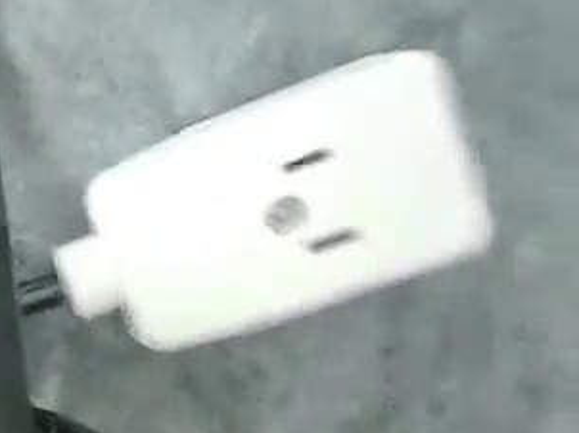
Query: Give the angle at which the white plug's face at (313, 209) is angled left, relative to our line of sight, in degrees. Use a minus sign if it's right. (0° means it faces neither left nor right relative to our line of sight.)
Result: -19
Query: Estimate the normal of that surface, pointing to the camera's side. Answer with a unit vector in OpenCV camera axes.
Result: x=0.29, y=0.13, z=-0.95
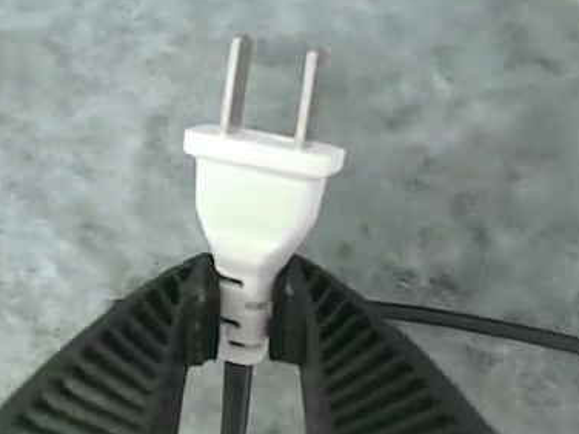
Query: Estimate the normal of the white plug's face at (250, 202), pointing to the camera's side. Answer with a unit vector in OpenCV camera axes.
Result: x=-0.20, y=0.41, z=-0.89
